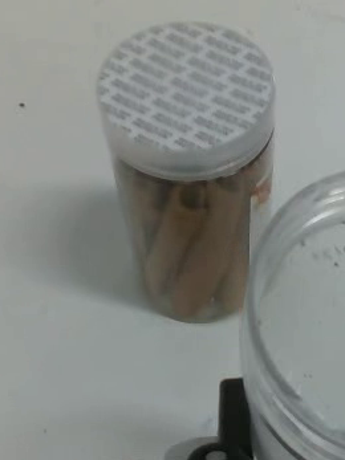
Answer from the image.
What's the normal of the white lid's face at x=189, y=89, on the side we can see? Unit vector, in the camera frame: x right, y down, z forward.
[-0.08, -0.57, -0.82]
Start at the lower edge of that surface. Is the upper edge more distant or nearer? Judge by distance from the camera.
More distant.
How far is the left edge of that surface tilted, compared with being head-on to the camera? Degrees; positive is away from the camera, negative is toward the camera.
5
